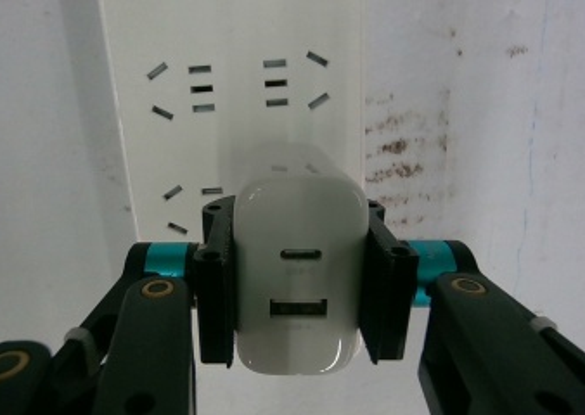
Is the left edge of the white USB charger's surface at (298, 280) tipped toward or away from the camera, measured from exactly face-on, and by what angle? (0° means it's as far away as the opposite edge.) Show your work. Normal (right, down, forward): [0.11, 0.26, -0.96]
Result: 8 deg toward
